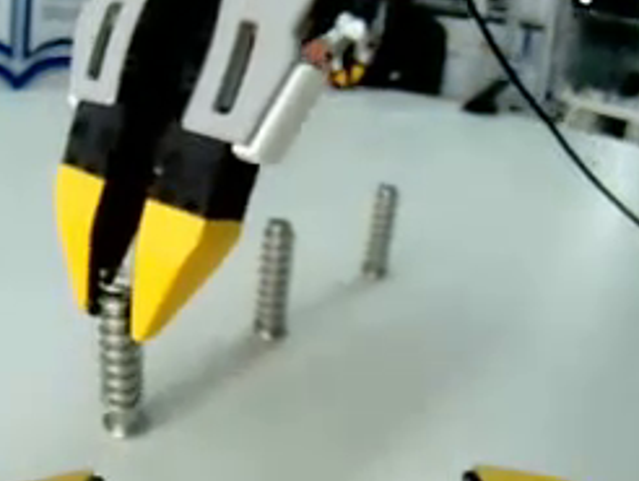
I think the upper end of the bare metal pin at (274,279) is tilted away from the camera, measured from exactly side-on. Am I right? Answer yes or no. No.
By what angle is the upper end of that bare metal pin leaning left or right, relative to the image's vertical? 5 degrees right.
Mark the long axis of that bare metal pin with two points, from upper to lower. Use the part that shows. (280,219) and (269,339)
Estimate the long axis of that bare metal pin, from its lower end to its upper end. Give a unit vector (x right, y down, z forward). [0.11, -0.92, -0.37]
